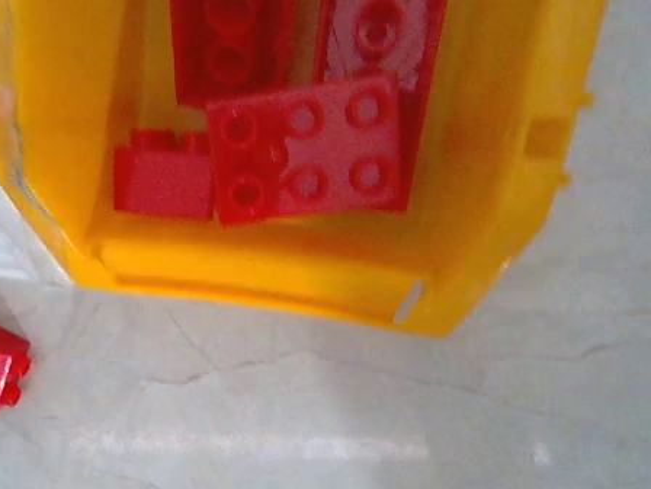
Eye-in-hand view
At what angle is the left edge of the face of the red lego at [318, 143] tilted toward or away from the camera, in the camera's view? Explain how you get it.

Normal (right, down, forward): (0.11, 0.12, -0.99)
Result: Toward the camera by 6°

